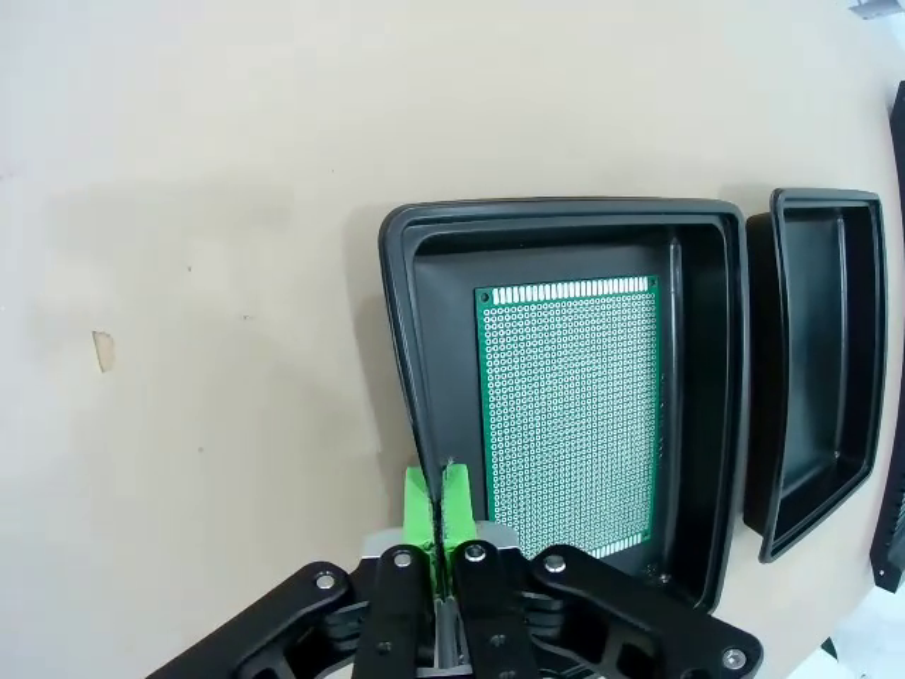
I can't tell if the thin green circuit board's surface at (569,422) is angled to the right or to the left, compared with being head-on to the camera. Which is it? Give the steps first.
Normal (right, down, forward): [0.34, 0.12, -0.93]
Result: right
